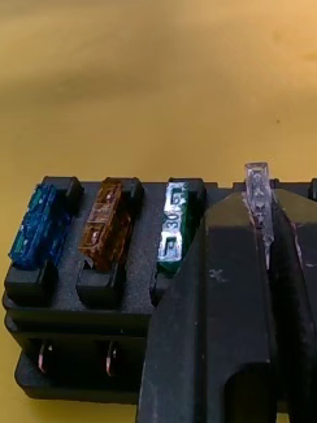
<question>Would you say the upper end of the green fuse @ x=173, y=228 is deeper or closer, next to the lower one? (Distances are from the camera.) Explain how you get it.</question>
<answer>Ends: upper x=180, y=182; lower x=167, y=276
Axis, lower to upper (right, down, forward): x=0.13, y=-0.78, z=0.61
Result: Deeper.</answer>
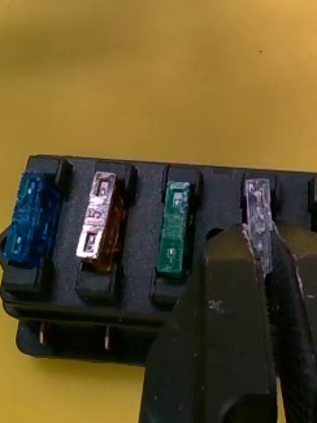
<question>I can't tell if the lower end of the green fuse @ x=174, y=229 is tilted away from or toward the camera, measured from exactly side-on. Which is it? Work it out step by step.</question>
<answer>Ends: lower x=171, y=276; upper x=178, y=182
Axis, upper to lower (right, down, forward): x=-0.08, y=0.95, z=-0.31
Result: Toward.</answer>
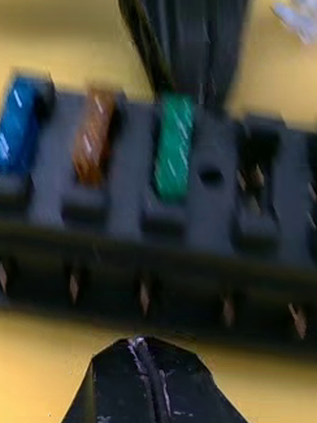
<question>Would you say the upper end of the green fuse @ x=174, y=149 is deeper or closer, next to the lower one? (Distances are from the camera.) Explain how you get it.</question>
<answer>Ends: upper x=180, y=96; lower x=168, y=200
Axis, lower to upper (right, down, forward): x=0.10, y=-0.81, z=0.57
Result: Deeper.</answer>
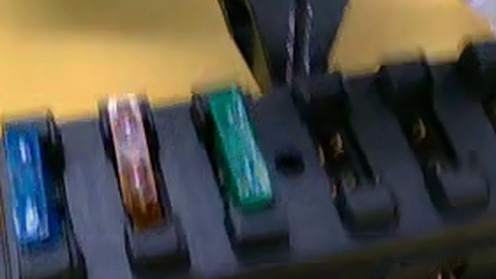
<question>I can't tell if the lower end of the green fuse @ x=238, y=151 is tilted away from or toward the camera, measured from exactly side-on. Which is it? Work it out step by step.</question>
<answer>Ends: lower x=254, y=211; upper x=222, y=90
Axis, upper to lower (right, down, forward): x=0.21, y=0.75, z=-0.63
Result: Toward.</answer>
